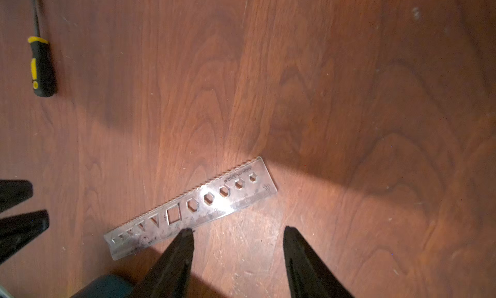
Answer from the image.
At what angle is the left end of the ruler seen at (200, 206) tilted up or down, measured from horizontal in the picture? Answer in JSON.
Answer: {"direction": "down", "degrees": 24}
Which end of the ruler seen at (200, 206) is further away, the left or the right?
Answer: left
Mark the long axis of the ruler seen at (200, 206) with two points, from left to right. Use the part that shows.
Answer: (106, 248) and (270, 174)
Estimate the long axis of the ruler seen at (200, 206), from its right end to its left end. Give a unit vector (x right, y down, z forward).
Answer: (-0.85, 0.42, 0.31)
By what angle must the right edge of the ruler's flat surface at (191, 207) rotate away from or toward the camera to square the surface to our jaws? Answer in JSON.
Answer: {"turn": "away", "degrees": 17}
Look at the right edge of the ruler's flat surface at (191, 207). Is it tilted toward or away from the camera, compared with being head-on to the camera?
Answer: toward
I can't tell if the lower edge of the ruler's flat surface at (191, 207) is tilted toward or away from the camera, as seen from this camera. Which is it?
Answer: away
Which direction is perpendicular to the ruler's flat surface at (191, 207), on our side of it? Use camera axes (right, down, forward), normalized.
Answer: (-0.26, 0.17, -0.95)
